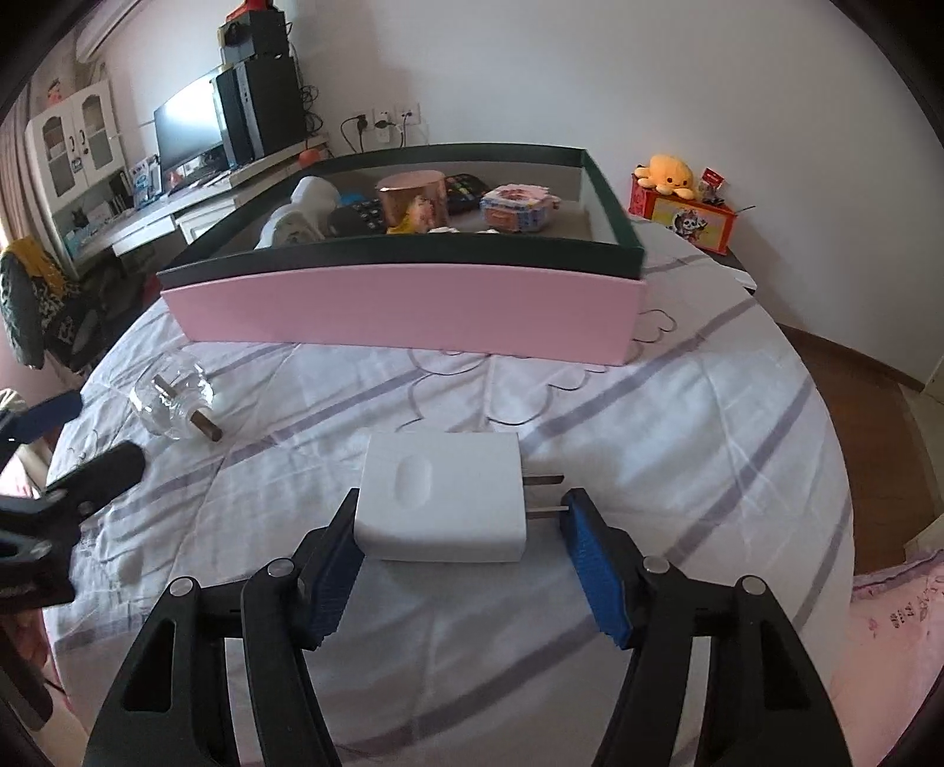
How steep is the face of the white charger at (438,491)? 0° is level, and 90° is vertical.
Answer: 1°
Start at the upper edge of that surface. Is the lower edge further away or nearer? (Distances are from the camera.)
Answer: nearer
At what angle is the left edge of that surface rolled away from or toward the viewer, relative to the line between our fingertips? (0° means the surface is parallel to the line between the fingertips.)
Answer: away by 3°
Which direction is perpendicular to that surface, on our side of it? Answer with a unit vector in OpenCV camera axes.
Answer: x=-0.03, y=-0.68, z=-0.73
